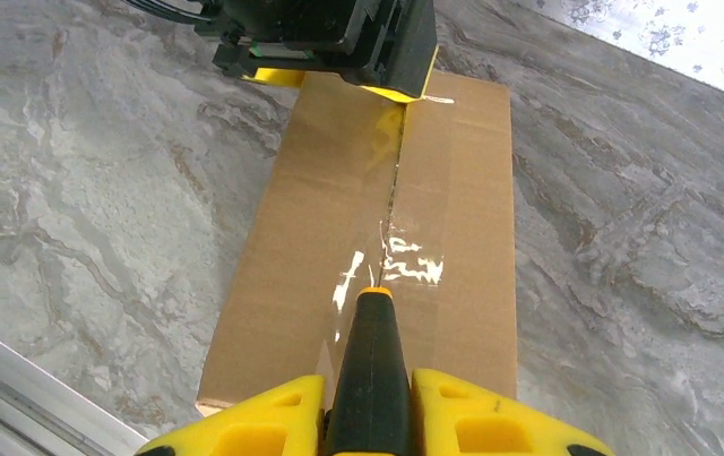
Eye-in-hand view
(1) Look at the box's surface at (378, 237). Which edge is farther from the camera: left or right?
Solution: the right edge
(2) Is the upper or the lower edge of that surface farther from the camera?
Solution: the upper edge
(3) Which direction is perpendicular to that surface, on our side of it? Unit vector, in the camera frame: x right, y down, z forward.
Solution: (0.09, -0.54, -0.84)
